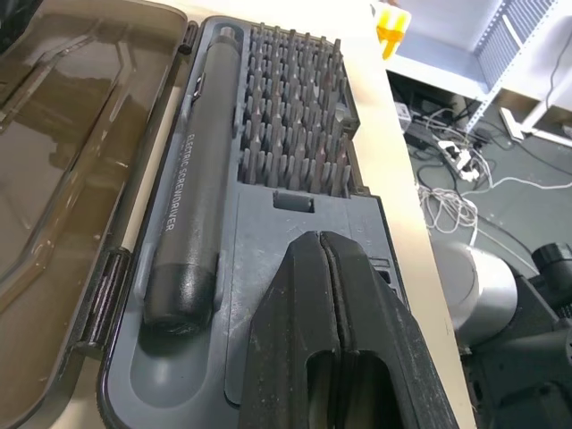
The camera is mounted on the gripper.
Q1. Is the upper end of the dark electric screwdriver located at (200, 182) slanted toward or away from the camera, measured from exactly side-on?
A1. away

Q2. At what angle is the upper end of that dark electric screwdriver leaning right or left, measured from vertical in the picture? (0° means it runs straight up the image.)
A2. 11 deg right

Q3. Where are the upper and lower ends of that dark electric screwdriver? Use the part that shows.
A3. (232, 28) and (170, 332)

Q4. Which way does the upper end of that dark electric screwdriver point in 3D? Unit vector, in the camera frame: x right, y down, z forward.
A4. x=-0.01, y=-0.77, z=0.64

